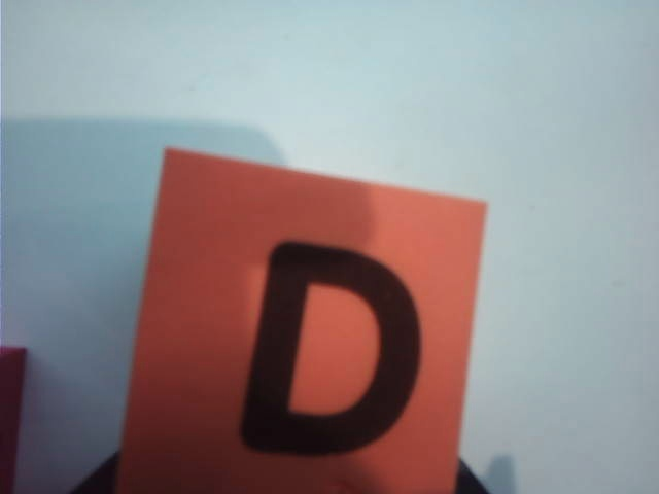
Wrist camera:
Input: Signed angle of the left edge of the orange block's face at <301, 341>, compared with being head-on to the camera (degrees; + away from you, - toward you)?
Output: -5
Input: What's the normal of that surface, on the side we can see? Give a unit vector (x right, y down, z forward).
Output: [0.14, -0.06, -0.99]
